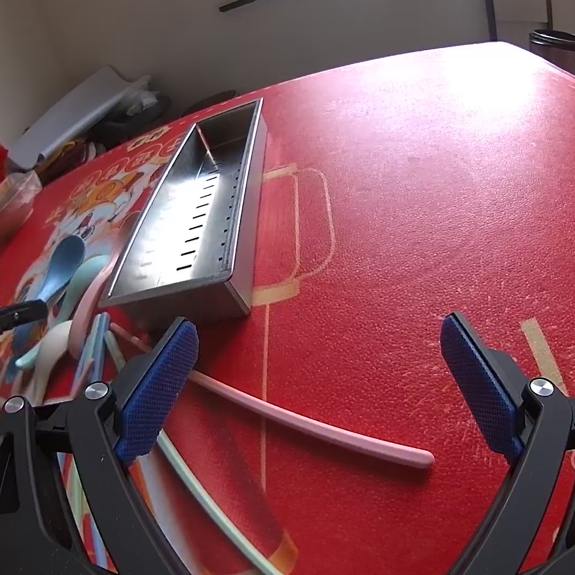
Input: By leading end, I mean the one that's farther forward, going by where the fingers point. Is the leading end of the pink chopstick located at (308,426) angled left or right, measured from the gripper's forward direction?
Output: left
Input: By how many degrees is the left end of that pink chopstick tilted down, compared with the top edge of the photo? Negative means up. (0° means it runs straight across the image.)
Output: -20
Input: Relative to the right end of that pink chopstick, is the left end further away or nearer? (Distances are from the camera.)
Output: further away
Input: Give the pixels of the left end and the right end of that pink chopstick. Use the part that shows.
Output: (190,373) and (433,461)
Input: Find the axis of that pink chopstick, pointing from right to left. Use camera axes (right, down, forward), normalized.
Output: (-0.83, -0.17, 0.53)
